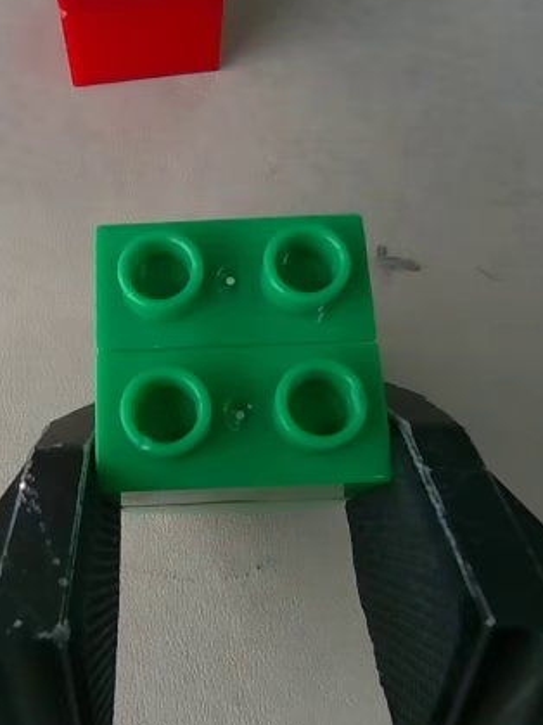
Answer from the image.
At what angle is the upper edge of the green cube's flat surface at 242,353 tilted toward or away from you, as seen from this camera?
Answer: away by 12°
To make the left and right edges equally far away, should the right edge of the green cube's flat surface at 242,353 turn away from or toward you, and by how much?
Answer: turn it toward me by 3°
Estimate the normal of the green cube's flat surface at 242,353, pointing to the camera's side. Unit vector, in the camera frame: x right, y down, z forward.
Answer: [0.09, -0.20, -0.98]
